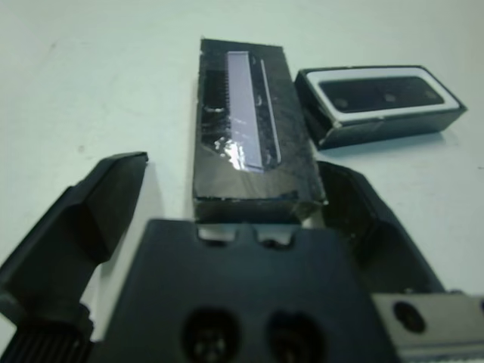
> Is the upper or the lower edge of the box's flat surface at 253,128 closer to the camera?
lower
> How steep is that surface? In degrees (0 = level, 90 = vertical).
1°
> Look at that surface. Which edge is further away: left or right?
right
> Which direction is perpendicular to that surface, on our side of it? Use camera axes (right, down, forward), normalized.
(0.16, -0.49, -0.86)
